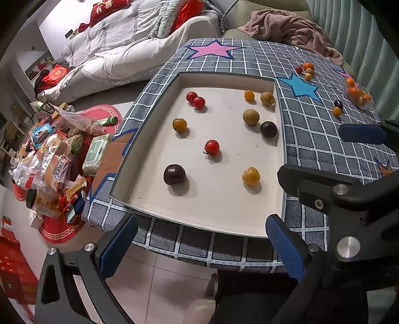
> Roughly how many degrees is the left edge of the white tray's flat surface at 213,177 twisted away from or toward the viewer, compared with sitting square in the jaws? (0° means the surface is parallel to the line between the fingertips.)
away from the viewer by 8 degrees
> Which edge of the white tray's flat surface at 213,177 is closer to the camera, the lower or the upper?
the lower edge
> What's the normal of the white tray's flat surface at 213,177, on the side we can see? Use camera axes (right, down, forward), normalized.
[-0.13, -0.49, -0.86]
